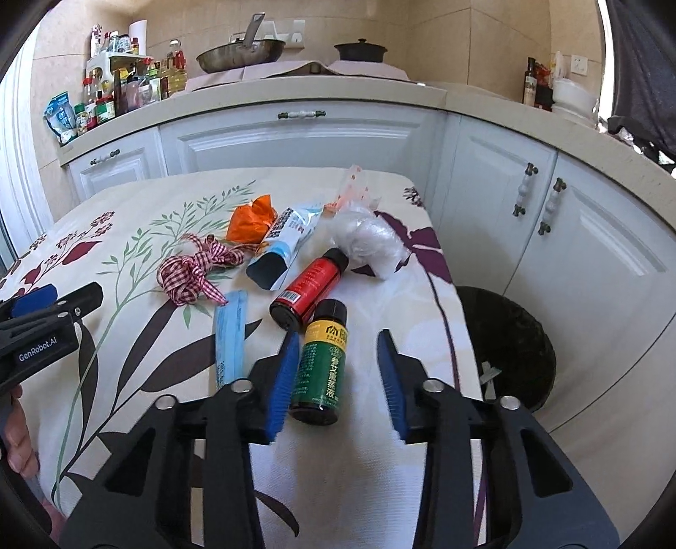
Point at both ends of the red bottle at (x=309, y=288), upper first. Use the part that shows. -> (x=341, y=251) and (x=278, y=325)
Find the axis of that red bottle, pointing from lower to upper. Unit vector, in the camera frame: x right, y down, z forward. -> [0.44, -0.57, 0.69]
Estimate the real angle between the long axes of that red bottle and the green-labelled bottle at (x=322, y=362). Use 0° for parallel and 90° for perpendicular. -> 21 deg
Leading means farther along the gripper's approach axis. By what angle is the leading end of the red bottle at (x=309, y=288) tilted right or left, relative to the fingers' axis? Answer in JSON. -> {"direction": "right", "degrees": 28}
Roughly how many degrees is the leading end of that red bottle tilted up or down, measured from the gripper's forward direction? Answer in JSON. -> {"direction": "up", "degrees": 24}
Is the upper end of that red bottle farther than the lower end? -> yes
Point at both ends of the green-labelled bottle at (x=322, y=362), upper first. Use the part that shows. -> (x=332, y=299) and (x=312, y=425)
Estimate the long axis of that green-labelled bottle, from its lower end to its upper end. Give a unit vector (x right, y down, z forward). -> [0.10, -0.63, 0.77]
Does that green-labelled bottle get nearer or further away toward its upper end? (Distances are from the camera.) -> further away
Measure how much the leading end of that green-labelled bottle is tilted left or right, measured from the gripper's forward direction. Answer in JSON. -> {"direction": "right", "degrees": 6}
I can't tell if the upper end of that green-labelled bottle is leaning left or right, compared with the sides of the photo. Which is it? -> right
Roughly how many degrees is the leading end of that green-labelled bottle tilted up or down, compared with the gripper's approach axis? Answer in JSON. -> {"direction": "up", "degrees": 24}
